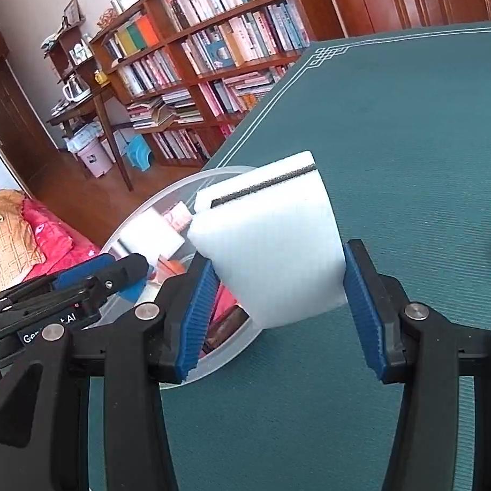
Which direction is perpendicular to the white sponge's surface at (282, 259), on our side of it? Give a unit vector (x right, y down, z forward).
[-0.03, 0.63, -0.77]
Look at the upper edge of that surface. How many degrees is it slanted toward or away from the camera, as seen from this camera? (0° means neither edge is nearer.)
toward the camera by 42 degrees
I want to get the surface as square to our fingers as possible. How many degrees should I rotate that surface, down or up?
turn it up by 10 degrees
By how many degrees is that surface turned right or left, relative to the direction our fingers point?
right by 3 degrees
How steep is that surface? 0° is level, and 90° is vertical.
82 degrees
